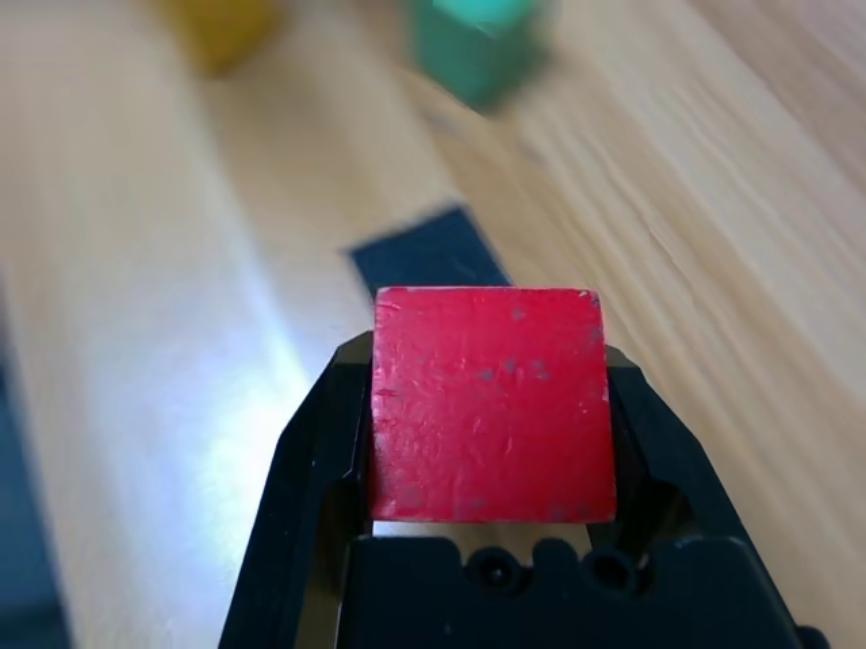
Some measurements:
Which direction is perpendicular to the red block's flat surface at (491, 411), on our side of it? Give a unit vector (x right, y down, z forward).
(-0.01, -0.30, -0.95)
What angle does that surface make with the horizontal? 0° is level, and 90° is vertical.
4 deg.
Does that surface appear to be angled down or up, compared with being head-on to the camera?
Up.
